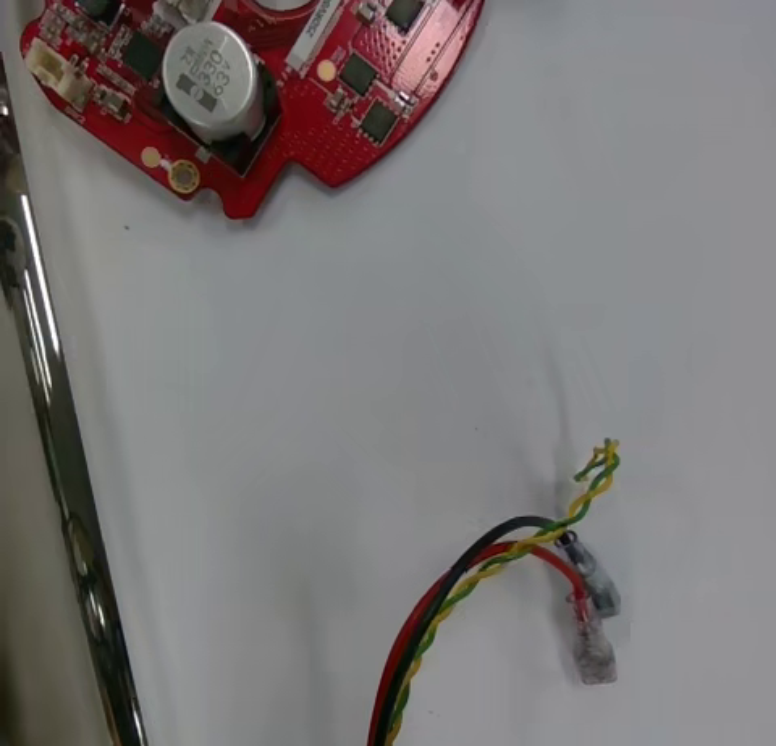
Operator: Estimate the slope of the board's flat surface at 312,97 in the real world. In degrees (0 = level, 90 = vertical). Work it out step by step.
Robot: Normal (right, down, forward): [0.05, 0.08, -1.00]
Up: [-0.08, -0.04, -1.00]
Result: 10 degrees
